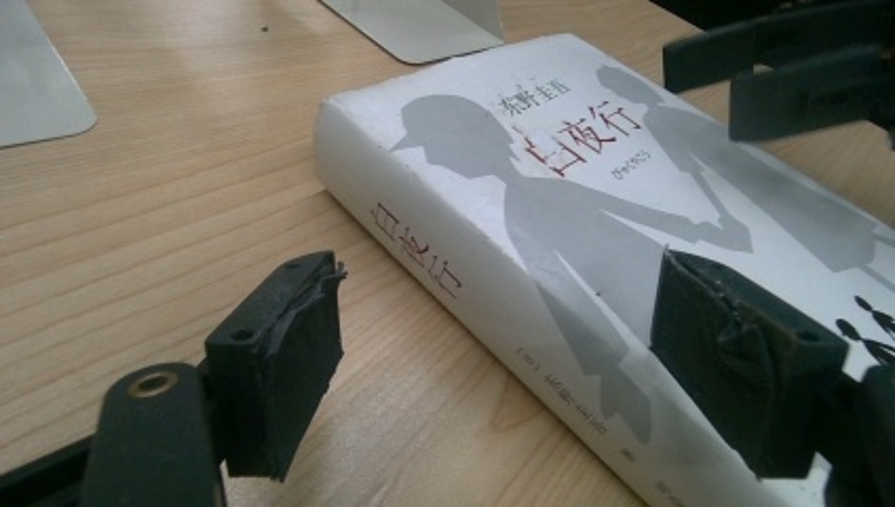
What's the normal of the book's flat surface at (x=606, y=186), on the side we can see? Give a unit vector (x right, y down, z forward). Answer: (0.21, -0.62, -0.76)
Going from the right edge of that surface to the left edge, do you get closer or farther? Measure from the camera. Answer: closer
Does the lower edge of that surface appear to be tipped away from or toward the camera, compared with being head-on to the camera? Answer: toward the camera
